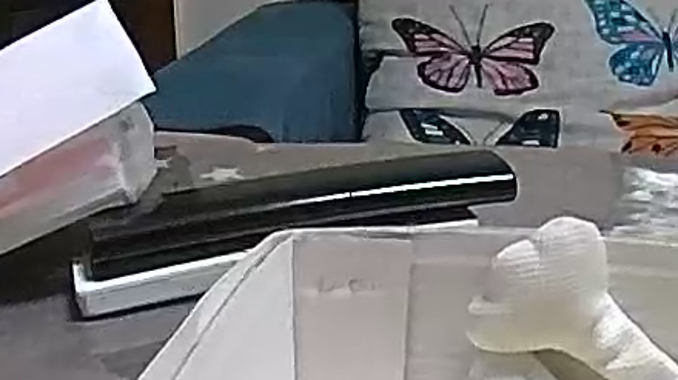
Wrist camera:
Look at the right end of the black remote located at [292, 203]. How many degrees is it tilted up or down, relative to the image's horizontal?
up by 10°
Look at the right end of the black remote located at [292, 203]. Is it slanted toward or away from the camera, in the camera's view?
away from the camera
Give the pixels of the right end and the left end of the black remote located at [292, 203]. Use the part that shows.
[515, 173] and [72, 249]
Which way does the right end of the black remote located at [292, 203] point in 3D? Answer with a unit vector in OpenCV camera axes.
x=0.97, y=-0.15, z=0.19
